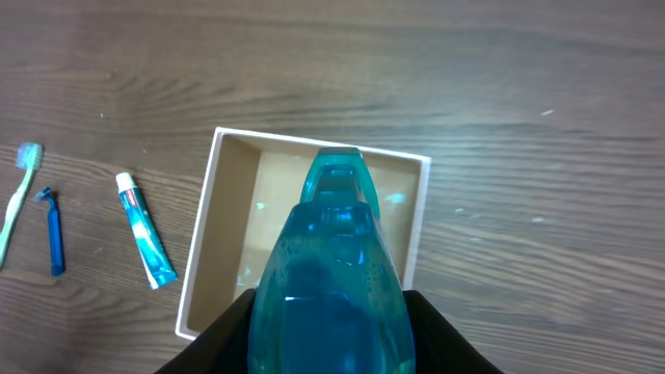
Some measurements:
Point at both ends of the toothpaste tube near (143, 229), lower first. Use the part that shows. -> (164, 284) and (122, 172)
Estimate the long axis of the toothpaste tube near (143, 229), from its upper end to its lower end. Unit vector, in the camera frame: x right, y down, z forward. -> (0.39, 0.92, -0.05)
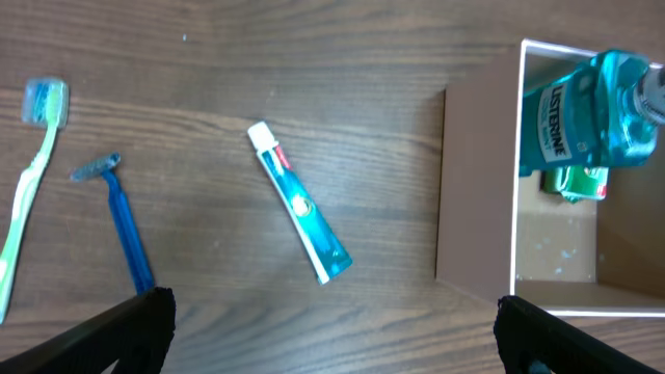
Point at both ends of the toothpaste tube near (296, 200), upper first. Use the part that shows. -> (254, 124) and (338, 275)
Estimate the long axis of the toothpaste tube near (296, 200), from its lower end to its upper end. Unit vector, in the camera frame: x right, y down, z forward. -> (-0.47, -0.87, -0.16)
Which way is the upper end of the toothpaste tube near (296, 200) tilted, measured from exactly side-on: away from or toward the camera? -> toward
